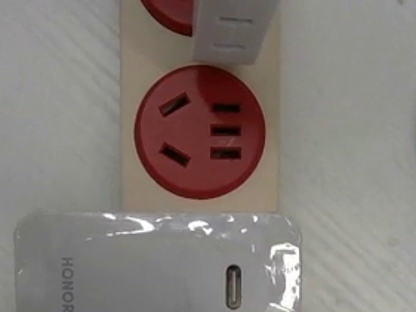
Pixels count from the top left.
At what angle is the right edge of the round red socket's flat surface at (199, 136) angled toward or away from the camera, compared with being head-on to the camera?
Toward by 2°
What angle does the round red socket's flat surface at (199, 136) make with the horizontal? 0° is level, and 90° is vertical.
3°
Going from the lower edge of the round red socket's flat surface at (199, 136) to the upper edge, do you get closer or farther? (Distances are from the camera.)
Farther
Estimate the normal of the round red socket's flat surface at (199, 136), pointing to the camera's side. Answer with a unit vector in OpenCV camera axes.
x=-0.01, y=-0.25, z=-0.97
